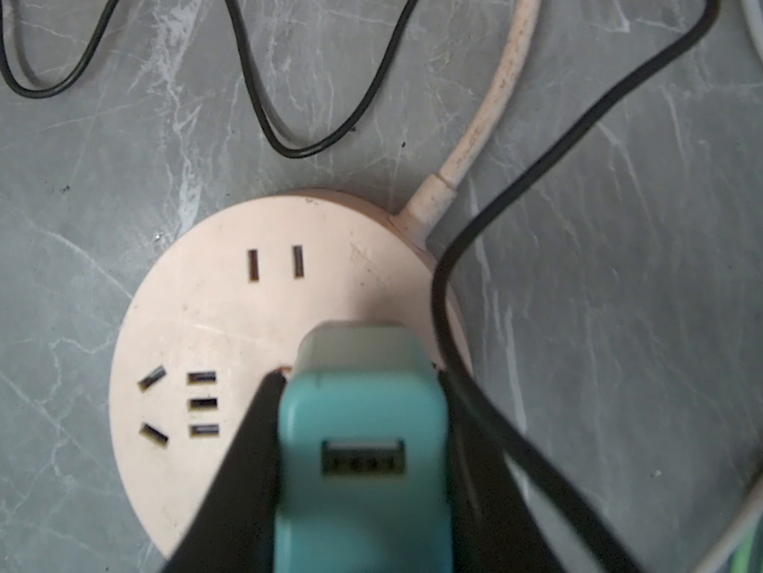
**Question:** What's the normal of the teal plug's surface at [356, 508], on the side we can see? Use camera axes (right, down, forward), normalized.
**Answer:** [0.03, 0.11, -0.99]

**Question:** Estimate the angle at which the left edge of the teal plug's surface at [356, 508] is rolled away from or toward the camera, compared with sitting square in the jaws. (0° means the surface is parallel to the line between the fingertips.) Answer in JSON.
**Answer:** {"direction": "away", "degrees": 1}

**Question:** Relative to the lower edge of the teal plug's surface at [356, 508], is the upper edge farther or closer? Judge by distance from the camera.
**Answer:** closer

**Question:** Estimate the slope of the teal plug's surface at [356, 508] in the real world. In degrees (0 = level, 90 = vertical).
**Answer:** 9 degrees

